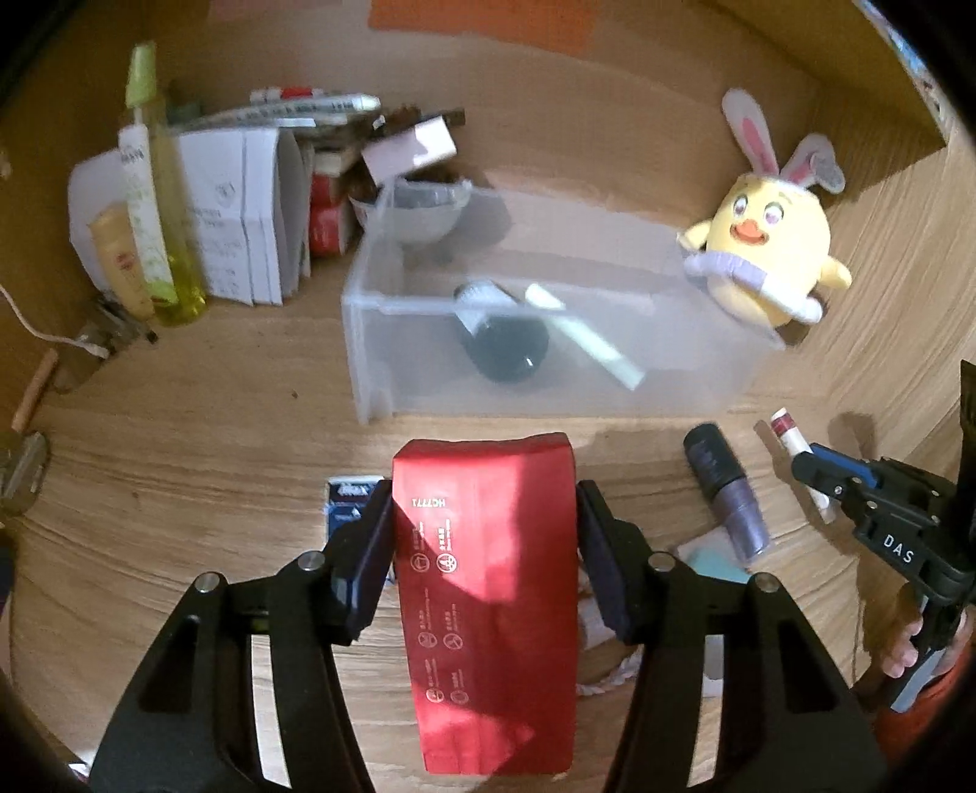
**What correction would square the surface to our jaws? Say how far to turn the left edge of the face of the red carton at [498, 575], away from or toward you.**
turn it toward me by 3 deg

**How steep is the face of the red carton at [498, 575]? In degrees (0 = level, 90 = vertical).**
25 deg

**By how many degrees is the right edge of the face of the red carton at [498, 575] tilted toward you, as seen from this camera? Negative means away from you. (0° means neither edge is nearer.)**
1

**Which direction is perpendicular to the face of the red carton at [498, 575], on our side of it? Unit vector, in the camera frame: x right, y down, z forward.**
[-0.04, -0.33, -0.94]

